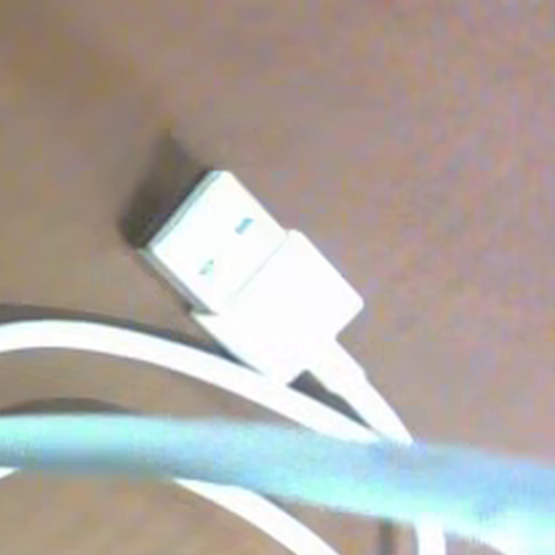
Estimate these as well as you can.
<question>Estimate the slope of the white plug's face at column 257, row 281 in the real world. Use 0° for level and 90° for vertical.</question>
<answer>1 deg</answer>
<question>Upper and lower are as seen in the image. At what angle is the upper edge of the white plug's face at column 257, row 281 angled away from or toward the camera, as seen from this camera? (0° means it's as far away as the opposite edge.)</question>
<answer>6 deg away from the camera</answer>
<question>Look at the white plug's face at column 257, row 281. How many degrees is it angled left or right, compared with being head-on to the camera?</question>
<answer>47 deg right</answer>
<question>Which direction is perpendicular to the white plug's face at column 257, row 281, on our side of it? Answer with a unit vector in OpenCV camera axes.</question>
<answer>[0.74, -0.07, -0.67]</answer>
